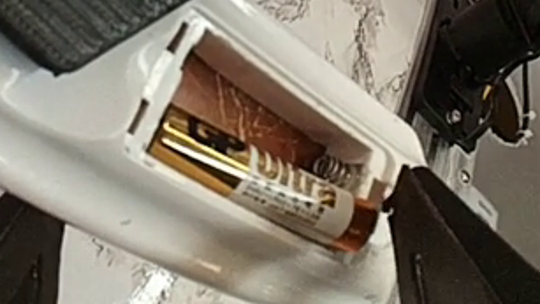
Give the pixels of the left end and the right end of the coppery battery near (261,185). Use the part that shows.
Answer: (157,126) and (369,238)
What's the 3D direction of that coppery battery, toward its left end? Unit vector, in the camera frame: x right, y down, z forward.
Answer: (-0.75, -0.44, -0.50)
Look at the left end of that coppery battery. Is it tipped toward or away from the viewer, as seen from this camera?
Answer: Toward
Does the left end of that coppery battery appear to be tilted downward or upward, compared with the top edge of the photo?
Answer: Up
